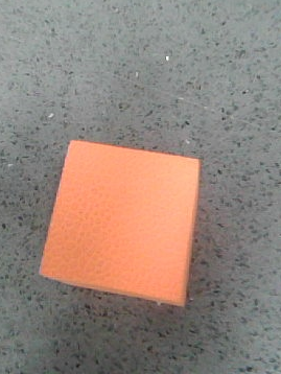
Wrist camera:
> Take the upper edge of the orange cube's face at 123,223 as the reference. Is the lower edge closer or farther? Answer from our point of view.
Closer.
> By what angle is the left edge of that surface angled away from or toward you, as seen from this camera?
Away by 9°.
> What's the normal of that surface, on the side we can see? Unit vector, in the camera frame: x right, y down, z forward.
(-0.12, -0.26, -0.96)
